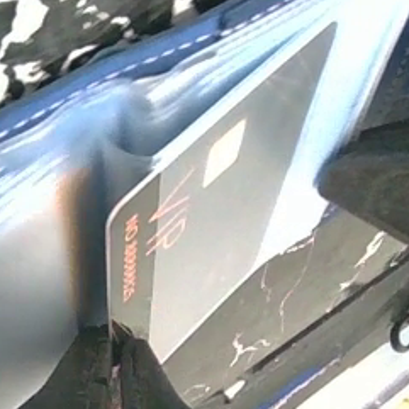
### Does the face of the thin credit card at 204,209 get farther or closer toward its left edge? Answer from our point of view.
closer

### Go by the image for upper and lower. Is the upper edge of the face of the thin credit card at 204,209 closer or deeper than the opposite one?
closer

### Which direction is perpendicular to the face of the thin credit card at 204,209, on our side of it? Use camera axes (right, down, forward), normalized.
[0.72, 0.59, -0.37]

